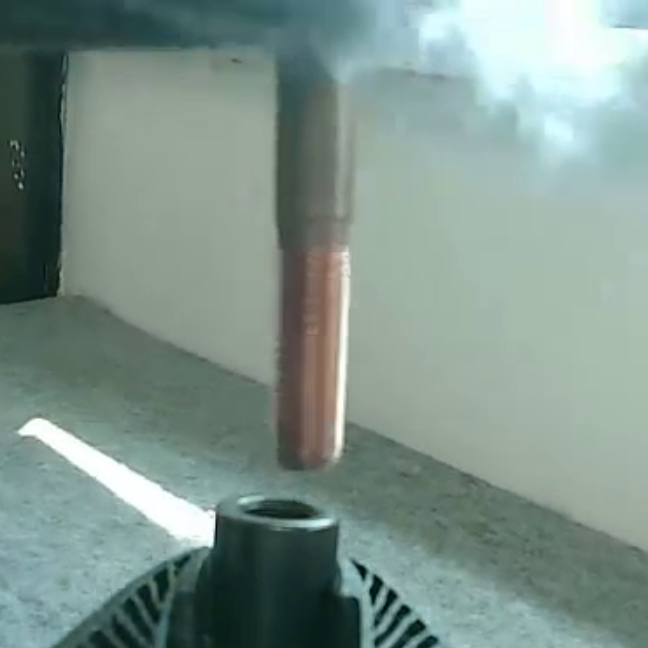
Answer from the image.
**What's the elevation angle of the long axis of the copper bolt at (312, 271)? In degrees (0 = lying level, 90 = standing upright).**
81 degrees

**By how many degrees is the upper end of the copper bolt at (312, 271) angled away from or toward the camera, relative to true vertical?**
4 degrees toward the camera

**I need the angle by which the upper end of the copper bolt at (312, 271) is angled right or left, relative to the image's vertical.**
0 degrees

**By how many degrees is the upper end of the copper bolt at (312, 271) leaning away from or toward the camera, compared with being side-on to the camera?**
17 degrees toward the camera

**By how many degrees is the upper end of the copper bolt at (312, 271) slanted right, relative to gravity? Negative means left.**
-8

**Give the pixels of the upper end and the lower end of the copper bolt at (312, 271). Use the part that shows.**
(314, 53) and (311, 468)

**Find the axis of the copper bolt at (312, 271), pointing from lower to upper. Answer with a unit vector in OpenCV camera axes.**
(0.01, -0.94, -0.34)

